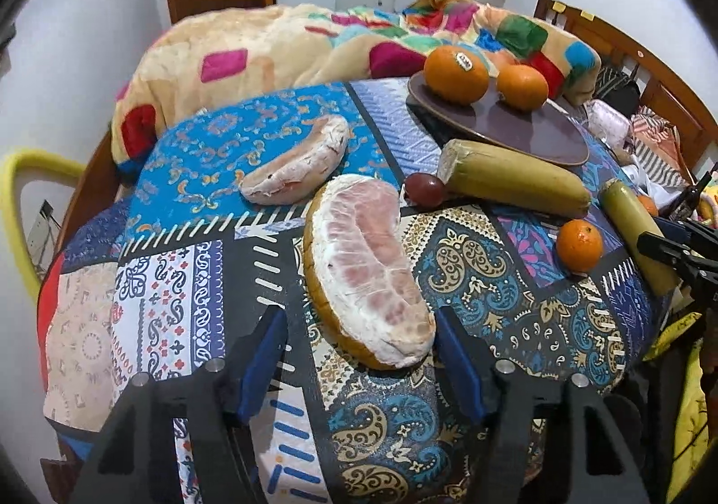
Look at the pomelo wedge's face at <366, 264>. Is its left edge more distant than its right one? No.
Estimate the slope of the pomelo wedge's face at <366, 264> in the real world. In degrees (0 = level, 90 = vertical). 13°.
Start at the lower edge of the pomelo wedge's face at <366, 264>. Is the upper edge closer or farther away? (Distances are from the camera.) Farther away.
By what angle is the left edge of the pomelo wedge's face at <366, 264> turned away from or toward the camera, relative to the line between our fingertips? 13° toward.
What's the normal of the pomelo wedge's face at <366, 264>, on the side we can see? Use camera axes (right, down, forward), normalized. x=0.24, y=-0.56, z=-0.79
